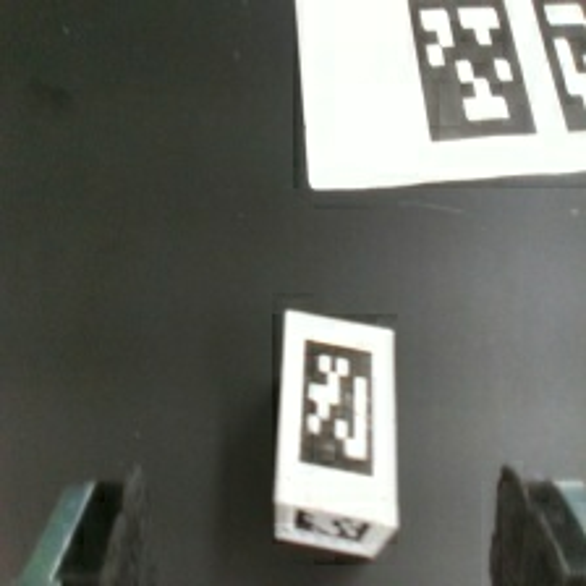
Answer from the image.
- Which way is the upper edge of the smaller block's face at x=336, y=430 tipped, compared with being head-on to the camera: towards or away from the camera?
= Away from the camera.
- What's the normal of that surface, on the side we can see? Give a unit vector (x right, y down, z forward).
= x=0.04, y=-0.48, z=-0.88
